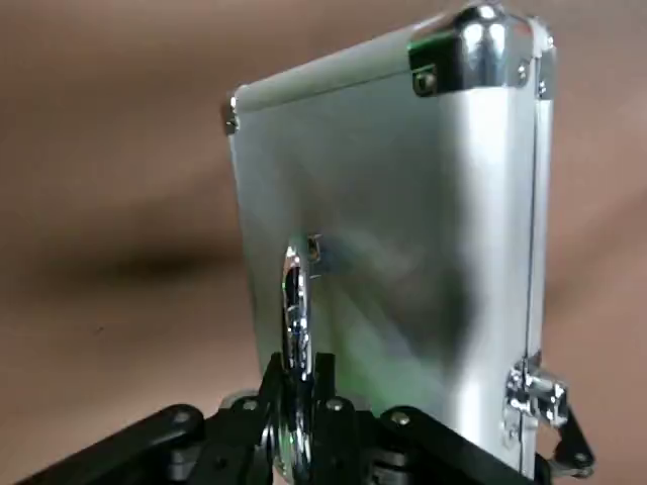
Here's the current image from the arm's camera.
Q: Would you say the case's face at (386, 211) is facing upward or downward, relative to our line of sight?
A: Downward.
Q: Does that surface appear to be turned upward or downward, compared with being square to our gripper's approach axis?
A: Downward.
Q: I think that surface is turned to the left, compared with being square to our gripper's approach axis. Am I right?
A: Yes.
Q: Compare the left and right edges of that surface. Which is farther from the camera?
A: The left edge.
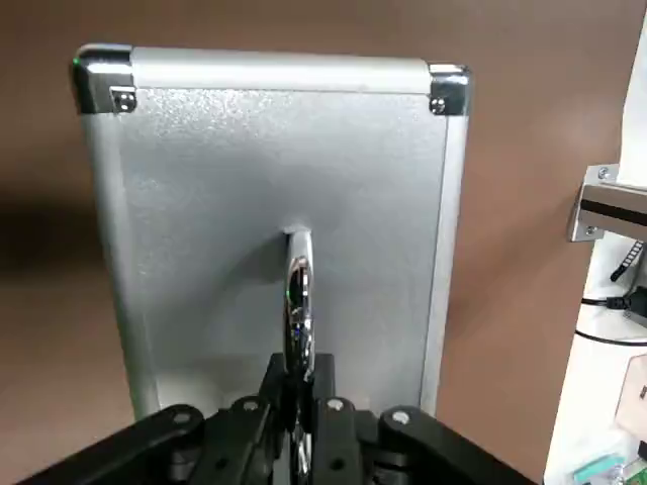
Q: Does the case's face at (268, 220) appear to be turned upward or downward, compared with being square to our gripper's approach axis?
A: Downward.
